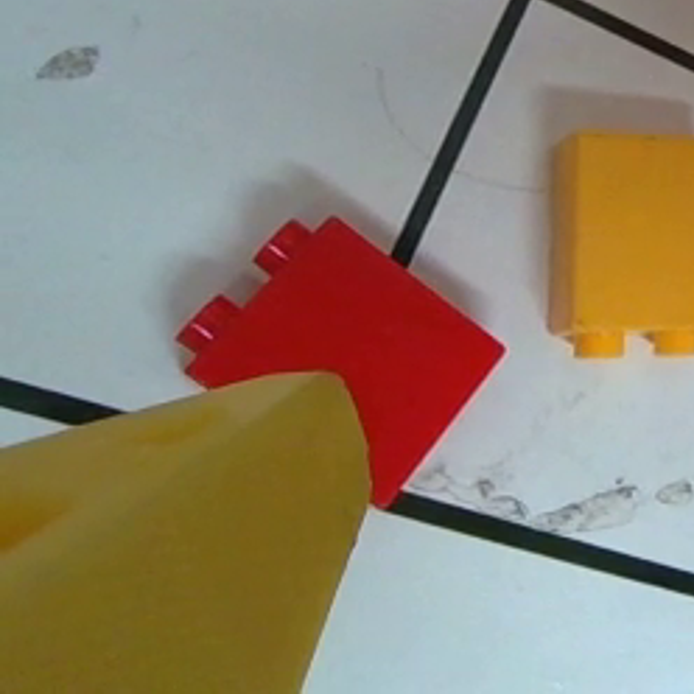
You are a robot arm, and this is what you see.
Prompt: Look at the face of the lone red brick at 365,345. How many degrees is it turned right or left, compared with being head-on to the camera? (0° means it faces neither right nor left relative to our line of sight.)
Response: 6 degrees right

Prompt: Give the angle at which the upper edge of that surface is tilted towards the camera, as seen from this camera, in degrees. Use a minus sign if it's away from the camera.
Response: -3

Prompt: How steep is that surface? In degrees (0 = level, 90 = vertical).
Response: 1 degree

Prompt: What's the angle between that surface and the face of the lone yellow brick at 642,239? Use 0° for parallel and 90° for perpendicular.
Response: 1 degree

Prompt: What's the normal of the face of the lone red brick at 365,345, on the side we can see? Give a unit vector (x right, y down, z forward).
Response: [0.08, -0.05, -0.99]

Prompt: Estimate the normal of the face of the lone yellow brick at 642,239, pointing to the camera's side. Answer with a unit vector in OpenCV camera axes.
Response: [0.10, -0.05, -0.99]

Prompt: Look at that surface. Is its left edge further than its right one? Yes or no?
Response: no

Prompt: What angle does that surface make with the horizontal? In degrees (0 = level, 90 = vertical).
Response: 1 degree

